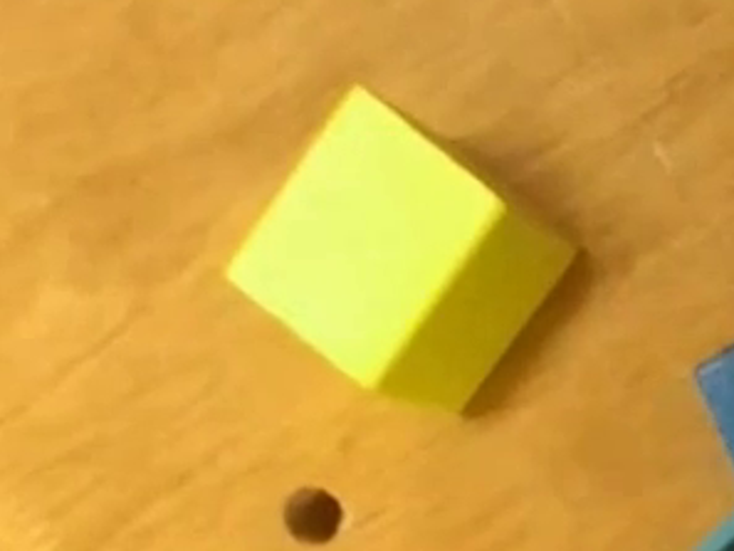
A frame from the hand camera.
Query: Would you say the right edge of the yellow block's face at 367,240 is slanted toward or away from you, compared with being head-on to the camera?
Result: toward me
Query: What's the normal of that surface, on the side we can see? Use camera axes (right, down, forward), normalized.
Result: [-0.39, -0.10, -0.92]
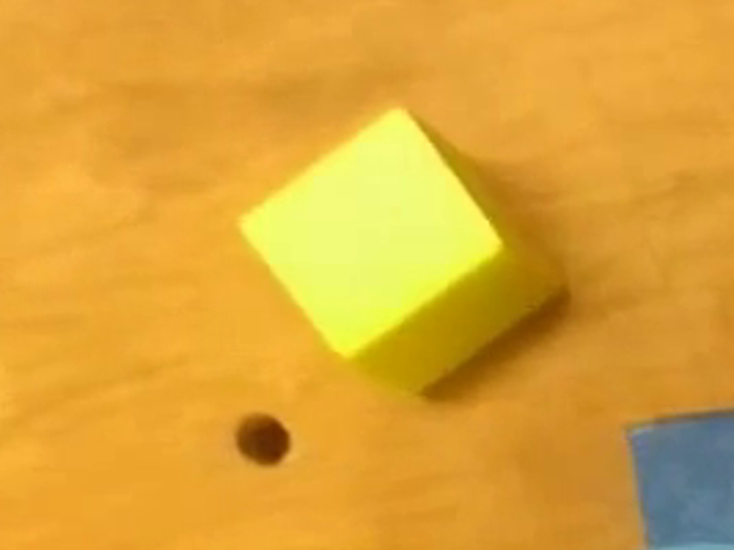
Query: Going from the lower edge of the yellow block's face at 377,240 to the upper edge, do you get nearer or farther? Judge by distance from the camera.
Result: farther
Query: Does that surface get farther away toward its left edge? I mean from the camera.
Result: yes
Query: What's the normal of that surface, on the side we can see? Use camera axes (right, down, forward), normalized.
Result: [-0.36, -0.12, -0.93]
